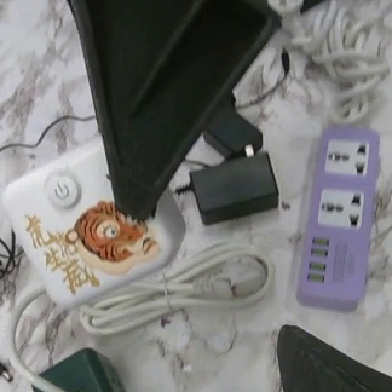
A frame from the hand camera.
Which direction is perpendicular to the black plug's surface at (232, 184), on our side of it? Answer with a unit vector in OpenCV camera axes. (-0.13, -0.46, -0.88)
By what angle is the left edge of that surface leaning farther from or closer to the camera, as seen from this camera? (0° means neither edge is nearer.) Farther by 4 degrees.
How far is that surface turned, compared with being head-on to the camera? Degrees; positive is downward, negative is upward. -29
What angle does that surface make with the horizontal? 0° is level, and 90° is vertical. 3 degrees.
